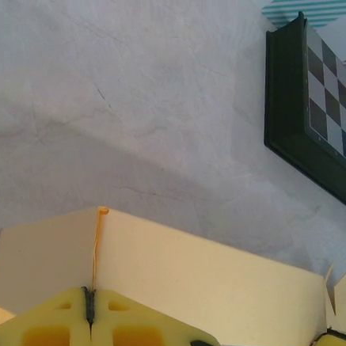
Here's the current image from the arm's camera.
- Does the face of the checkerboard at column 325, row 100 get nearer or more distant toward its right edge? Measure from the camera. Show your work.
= Normal (right, down, forward): x=0.72, y=-0.23, z=-0.65
Result: More distant
